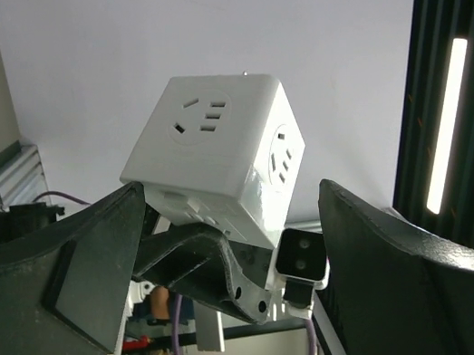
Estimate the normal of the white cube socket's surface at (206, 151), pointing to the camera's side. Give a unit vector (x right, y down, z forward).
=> x=-0.34, y=-0.46, z=-0.82
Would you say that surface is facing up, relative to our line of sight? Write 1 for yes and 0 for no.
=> 1
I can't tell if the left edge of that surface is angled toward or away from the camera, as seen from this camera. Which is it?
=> Away.
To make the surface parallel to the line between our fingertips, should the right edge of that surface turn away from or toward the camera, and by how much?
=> Turn it 20 degrees away from the camera.
